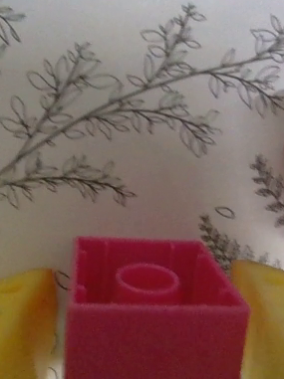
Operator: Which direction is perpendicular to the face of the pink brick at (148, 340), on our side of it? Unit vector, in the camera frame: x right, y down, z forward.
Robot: [0.09, 0.25, -0.96]
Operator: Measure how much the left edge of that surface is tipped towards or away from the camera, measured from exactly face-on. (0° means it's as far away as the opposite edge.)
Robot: 7° towards
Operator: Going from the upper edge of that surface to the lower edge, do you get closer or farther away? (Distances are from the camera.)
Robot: farther away
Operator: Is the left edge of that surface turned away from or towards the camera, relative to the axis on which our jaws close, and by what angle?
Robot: 5° towards
